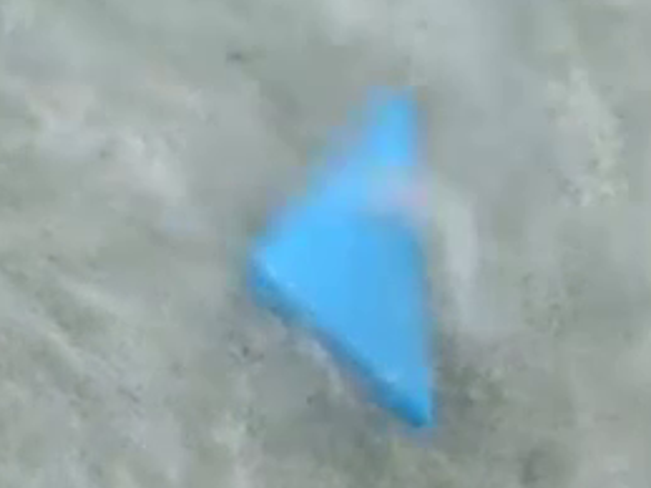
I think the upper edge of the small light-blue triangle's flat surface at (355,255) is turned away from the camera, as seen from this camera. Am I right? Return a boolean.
True

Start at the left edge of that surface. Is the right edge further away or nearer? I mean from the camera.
Further away.

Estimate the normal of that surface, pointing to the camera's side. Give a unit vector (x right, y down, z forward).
(0.41, -0.40, -0.82)

